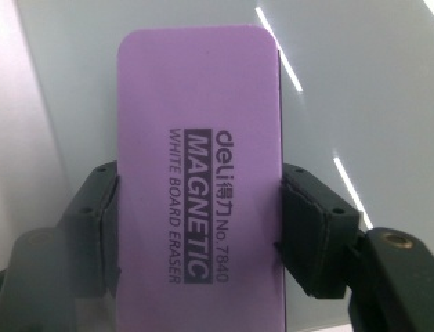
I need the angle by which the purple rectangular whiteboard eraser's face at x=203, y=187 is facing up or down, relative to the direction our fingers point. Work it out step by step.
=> Normal (right, down, forward): x=0.10, y=-0.05, z=-0.99
Fingers: x=-0.15, y=-0.30, z=0.94
Result: Up by 20 deg.
